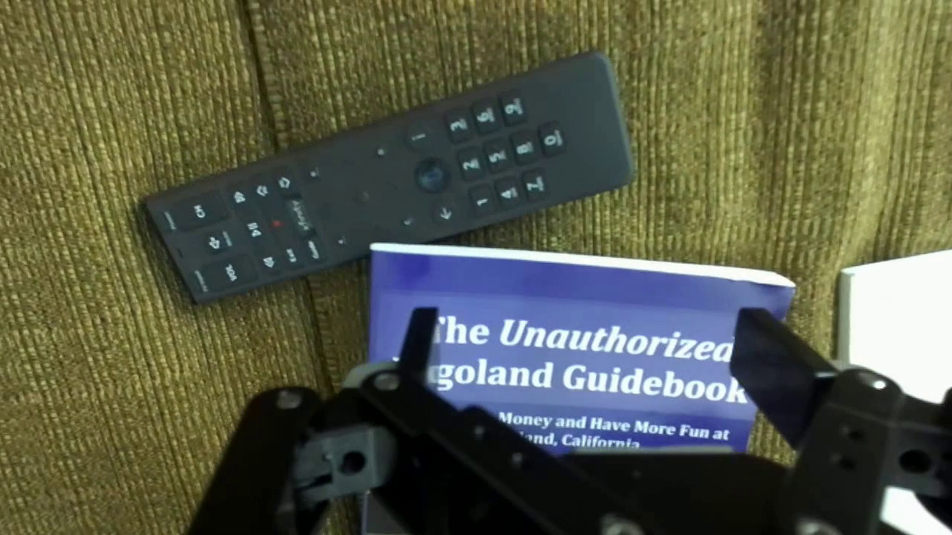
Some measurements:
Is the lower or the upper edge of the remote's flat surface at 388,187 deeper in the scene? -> lower
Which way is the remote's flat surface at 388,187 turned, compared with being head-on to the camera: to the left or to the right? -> left
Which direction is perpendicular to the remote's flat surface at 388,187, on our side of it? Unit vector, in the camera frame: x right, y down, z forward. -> x=-0.08, y=0.33, z=-0.94
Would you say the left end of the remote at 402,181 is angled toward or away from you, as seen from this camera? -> away
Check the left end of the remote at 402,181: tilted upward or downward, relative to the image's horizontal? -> down
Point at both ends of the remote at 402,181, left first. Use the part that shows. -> 164,254 and 623,113
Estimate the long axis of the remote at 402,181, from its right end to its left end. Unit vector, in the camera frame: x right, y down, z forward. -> x=-0.95, y=0.26, z=0.17
